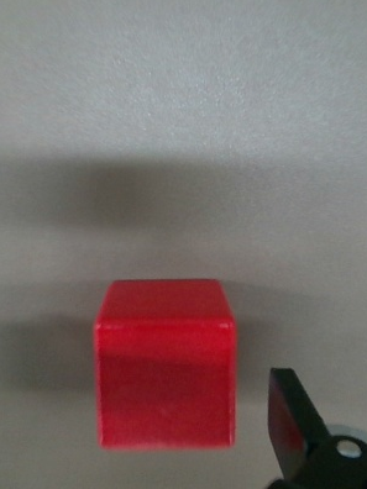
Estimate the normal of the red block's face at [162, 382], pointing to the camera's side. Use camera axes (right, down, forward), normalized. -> x=0.04, y=0.23, z=-0.97
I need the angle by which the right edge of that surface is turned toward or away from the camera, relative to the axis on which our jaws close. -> Toward by 1°
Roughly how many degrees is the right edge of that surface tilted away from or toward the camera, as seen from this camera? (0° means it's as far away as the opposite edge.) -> 0°
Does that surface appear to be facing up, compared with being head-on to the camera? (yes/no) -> No
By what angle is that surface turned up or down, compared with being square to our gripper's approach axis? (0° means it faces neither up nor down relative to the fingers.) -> Down by 3°
